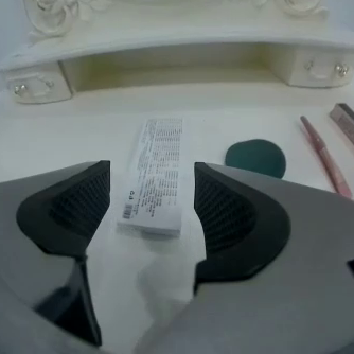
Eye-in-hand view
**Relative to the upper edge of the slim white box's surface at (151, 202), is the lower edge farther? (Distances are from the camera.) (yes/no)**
No

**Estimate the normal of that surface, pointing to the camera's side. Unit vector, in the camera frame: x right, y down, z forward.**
(-0.04, -0.44, -0.90)

